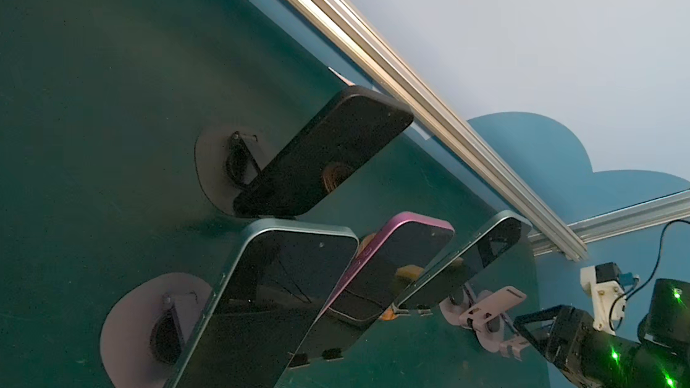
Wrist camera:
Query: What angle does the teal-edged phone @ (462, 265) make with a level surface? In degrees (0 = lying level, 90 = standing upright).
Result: 68 degrees
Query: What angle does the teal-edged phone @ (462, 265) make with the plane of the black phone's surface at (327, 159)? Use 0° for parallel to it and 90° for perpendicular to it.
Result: 9 degrees
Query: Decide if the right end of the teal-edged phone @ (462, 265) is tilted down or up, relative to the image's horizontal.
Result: up
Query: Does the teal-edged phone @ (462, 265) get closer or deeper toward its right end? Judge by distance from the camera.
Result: closer
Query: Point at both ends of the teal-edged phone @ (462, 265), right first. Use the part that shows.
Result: (523, 215) and (401, 314)
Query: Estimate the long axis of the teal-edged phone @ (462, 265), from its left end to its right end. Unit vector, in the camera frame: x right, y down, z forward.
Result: x=0.63, y=-0.61, z=-0.47
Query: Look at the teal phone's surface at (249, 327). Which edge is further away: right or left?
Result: the right edge
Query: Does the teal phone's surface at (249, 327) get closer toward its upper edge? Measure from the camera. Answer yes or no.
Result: yes
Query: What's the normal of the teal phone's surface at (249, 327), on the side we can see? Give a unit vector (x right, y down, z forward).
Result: x=0.45, y=0.59, z=-0.67
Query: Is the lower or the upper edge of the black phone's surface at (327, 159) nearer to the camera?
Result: the upper edge
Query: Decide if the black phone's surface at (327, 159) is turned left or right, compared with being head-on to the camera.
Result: right
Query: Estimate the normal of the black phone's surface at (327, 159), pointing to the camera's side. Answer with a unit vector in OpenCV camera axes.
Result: x=0.29, y=0.86, z=-0.42
